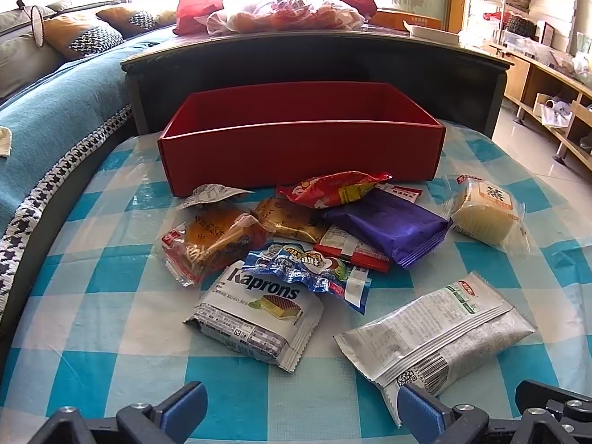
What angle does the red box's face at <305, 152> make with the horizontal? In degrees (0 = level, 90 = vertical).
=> 89°
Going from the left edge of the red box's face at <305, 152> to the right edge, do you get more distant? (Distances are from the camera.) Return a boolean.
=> True
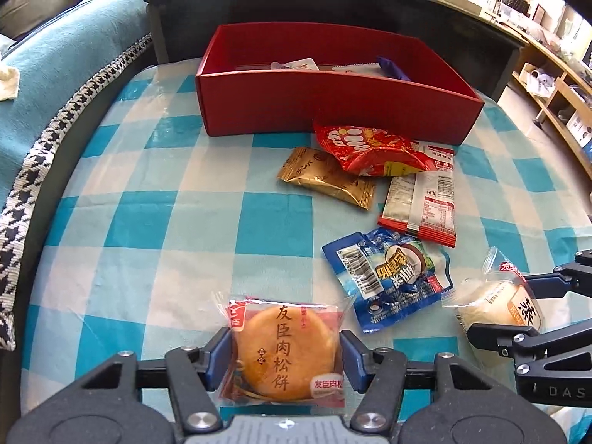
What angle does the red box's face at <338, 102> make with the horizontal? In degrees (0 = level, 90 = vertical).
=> 90°
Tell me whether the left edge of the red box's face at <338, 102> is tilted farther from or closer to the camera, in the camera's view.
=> Closer
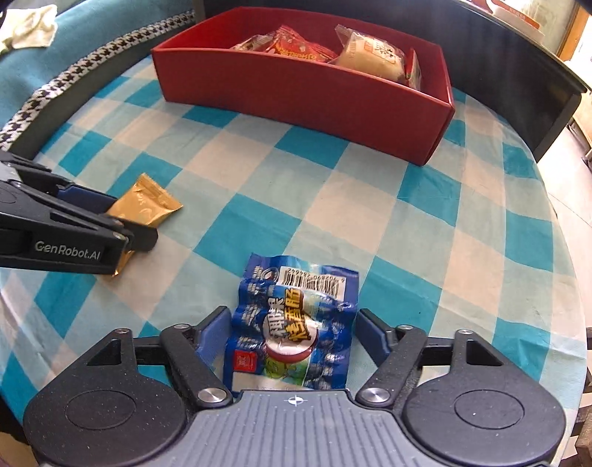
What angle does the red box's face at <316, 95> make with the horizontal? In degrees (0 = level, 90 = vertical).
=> 90°
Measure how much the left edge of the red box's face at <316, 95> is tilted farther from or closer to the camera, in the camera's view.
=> 20° farther
